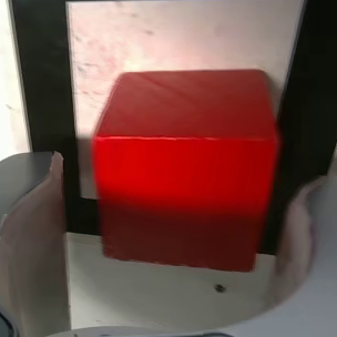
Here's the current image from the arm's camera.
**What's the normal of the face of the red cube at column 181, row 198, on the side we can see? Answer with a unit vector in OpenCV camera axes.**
[-0.06, 0.49, -0.87]

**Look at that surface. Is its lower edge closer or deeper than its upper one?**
Deeper.

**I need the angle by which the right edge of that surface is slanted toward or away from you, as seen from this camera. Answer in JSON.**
{"direction": "toward", "degrees": 3}

